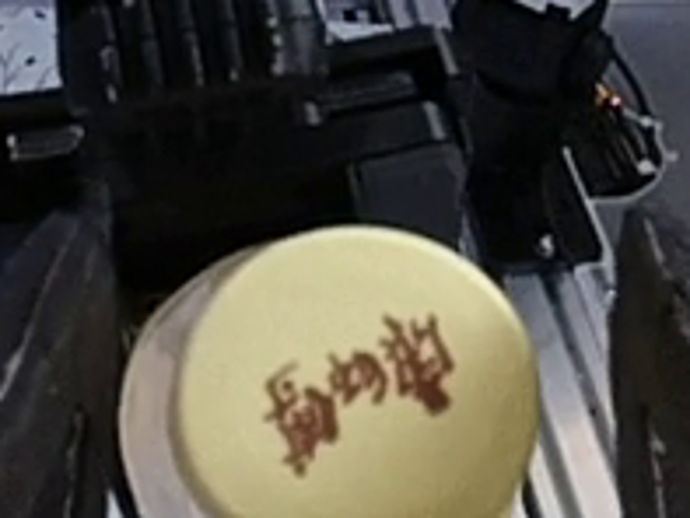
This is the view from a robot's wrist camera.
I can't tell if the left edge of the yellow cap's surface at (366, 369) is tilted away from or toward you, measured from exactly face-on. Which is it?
toward
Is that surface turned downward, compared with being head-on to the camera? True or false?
false
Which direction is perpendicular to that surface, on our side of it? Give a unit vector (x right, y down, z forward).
(0.22, -0.33, -0.92)
